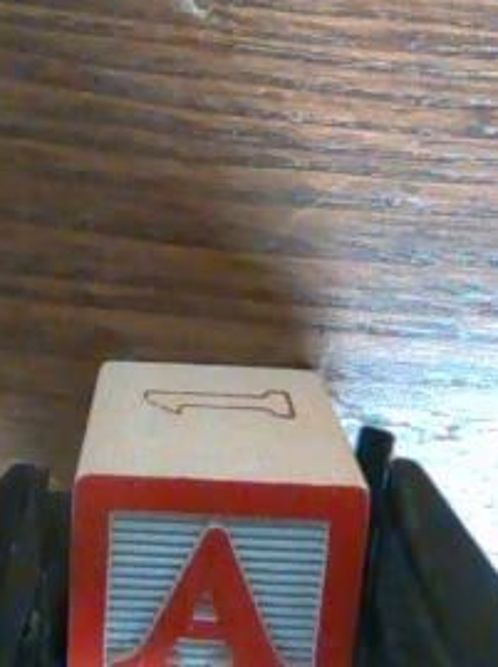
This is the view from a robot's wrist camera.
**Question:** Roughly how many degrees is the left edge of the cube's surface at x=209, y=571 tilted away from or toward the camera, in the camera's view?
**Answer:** 1° toward the camera

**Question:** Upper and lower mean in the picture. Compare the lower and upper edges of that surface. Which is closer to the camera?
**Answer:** The upper edge

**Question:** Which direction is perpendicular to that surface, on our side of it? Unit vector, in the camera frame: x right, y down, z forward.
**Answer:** x=0.06, y=0.30, z=-0.95

